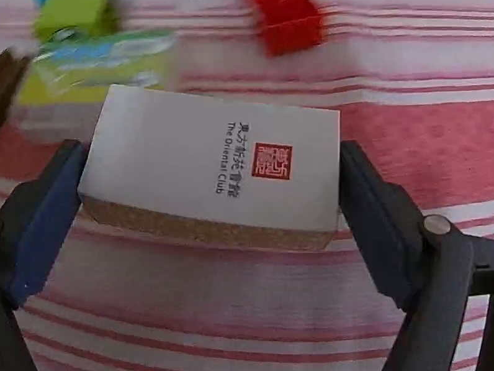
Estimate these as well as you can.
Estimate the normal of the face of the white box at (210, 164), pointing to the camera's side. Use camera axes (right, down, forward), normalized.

x=0.05, y=-0.32, z=-0.94

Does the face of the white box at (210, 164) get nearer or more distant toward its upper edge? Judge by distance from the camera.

more distant

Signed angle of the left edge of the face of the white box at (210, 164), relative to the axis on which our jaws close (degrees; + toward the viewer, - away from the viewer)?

-2

